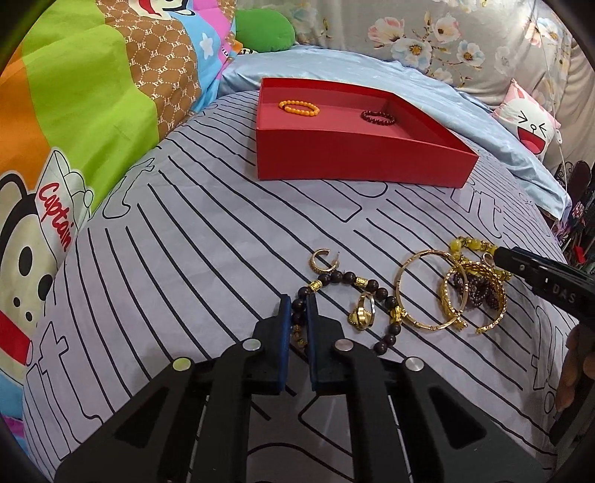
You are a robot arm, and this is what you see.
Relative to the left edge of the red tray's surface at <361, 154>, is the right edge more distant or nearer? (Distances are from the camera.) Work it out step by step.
Normal (right, down, forward): [0.10, 0.80, -0.60]
Result: more distant

